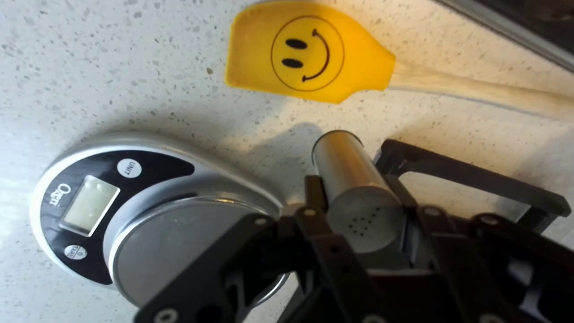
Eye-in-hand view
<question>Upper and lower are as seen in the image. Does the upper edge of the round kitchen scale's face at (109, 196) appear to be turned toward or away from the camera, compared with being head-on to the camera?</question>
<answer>Toward the camera.</answer>
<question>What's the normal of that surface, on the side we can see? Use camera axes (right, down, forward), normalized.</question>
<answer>[0.13, 0.48, -0.87]</answer>
